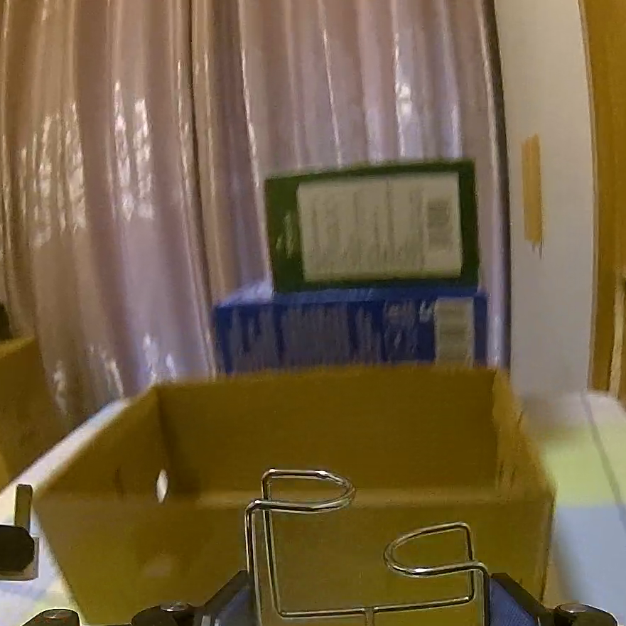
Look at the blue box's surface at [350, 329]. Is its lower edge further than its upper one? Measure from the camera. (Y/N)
Y

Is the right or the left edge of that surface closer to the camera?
right

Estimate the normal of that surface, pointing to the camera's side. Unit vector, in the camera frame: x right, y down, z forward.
(-0.28, 0.22, -0.94)

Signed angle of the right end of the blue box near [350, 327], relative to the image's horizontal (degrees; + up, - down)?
2

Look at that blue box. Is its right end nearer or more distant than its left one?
nearer

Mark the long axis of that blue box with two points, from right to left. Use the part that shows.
[487, 325] and [214, 336]

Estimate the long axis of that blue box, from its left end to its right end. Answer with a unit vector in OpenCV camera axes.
(0.95, -0.05, -0.30)

